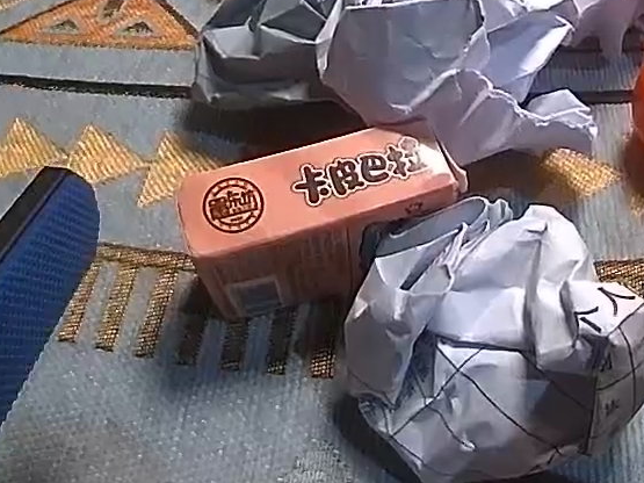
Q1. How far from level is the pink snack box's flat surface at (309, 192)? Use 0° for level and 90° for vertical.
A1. 12°.

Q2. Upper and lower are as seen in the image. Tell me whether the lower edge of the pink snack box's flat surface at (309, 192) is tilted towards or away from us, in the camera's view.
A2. Towards us.

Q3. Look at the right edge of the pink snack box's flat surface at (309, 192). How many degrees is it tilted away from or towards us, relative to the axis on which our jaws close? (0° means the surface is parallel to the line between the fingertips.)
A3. Away from us by 1°.

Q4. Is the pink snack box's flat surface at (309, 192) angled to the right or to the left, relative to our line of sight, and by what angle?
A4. To the left by 4°.

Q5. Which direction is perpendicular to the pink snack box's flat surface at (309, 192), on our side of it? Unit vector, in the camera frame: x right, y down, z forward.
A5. x=-0.05, y=-0.35, z=-0.94

